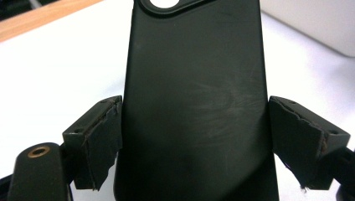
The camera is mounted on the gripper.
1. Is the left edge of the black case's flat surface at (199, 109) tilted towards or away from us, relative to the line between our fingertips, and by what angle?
Away from us by 3°.
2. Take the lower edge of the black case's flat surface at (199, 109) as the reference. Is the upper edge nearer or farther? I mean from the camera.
Farther.
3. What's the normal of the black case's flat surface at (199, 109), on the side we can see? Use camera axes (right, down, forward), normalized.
x=-0.05, y=-0.23, z=-0.97
